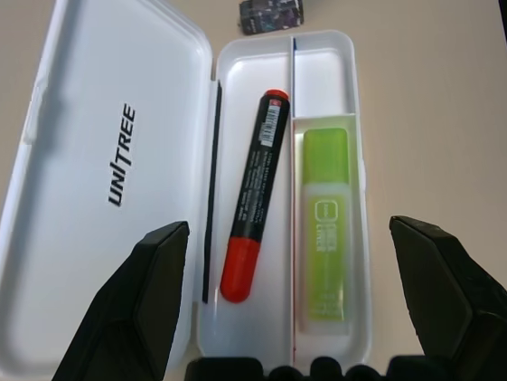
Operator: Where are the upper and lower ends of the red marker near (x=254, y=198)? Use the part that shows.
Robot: (x=279, y=91) and (x=230, y=302)
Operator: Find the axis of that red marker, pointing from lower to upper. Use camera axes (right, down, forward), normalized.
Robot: (0.21, -0.92, 0.34)
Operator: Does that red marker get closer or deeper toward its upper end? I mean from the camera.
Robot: deeper
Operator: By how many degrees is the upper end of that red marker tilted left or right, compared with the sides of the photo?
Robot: 13° right
